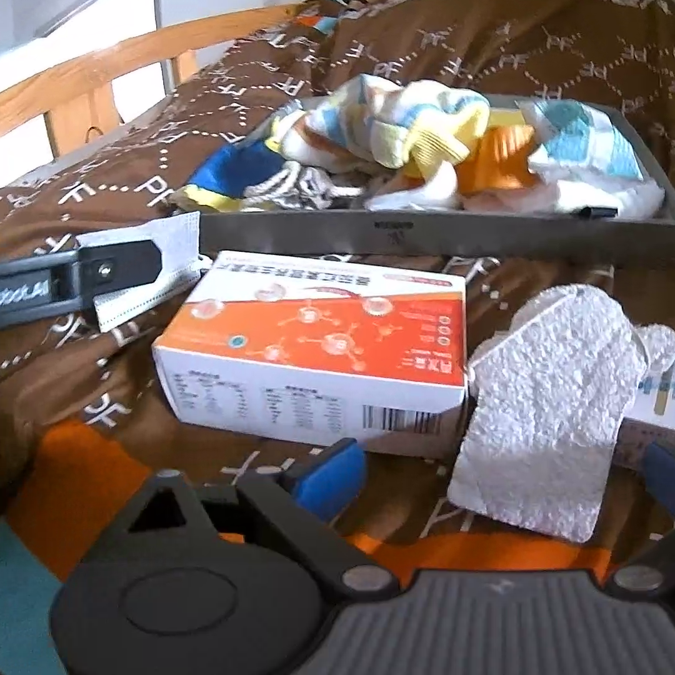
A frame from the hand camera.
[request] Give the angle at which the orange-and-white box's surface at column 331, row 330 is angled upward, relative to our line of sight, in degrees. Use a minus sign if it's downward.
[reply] 49
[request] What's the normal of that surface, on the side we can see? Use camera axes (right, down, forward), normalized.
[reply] x=-0.02, y=-0.75, z=-0.66
